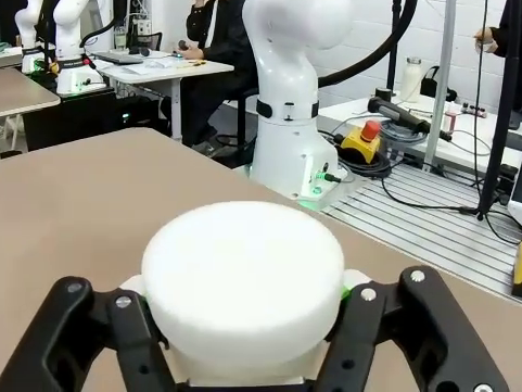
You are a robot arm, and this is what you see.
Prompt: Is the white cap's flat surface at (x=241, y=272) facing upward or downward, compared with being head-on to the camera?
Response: up

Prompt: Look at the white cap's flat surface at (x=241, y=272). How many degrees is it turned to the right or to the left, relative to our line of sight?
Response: left by 5 degrees

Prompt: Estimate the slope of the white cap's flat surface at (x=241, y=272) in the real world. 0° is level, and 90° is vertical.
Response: 7 degrees

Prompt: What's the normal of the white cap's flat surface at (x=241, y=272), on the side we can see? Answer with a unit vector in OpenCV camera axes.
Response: [-0.04, -0.83, -0.56]

